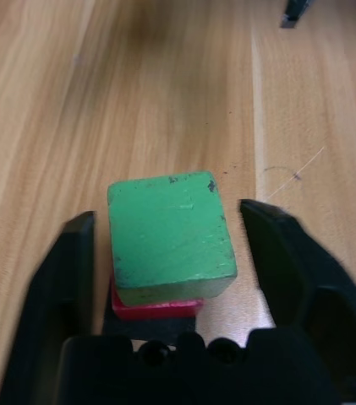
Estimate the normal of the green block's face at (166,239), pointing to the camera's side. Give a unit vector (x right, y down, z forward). [0.08, -0.42, -0.90]
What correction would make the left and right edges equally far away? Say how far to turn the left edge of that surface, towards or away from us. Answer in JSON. {"turn": "away", "degrees": 3}
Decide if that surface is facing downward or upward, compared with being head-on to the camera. up
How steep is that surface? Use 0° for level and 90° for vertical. 2 deg
